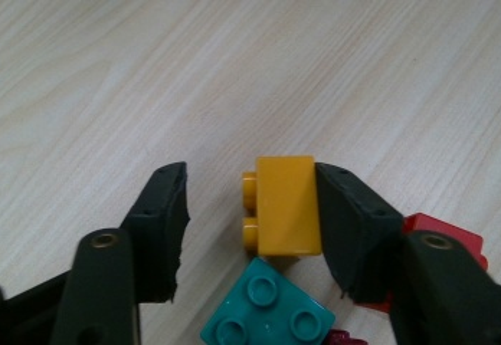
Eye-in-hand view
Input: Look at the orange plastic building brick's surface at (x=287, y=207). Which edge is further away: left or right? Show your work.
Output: Normal (right, down, forward): x=0.10, y=-0.33, z=-0.94
Result: the right edge
